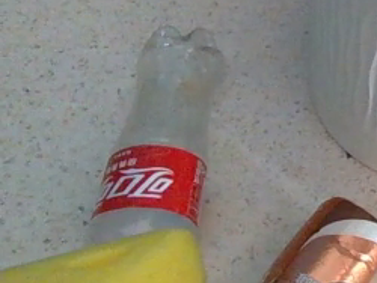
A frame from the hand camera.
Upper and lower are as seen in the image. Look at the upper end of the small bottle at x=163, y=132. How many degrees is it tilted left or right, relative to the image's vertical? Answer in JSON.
{"direction": "right", "degrees": 13}
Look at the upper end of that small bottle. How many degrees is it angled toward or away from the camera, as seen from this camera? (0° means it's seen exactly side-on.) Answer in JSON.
{"direction": "away", "degrees": 39}
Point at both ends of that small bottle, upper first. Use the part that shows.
x=187, y=25 and x=137, y=247
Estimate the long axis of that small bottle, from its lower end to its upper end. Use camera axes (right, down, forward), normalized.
x=0.11, y=-0.79, z=0.60
